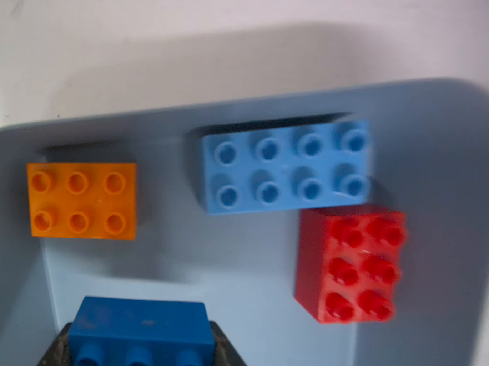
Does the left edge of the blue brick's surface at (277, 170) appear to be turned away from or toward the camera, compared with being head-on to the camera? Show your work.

Normal (right, down, forward): (0.32, 0.11, -0.94)
Result: toward

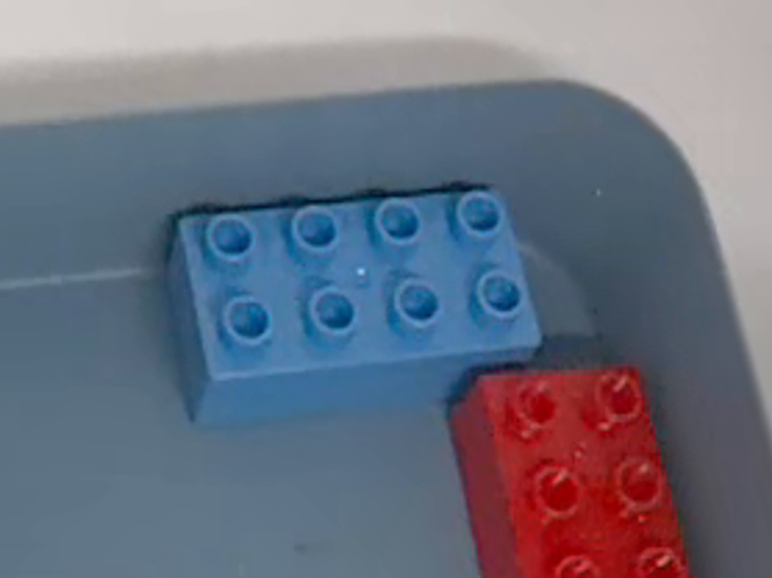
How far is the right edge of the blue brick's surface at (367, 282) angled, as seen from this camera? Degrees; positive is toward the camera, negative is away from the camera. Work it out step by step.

Normal (right, down, forward): (0.25, -0.44, -0.86)
Result: -15

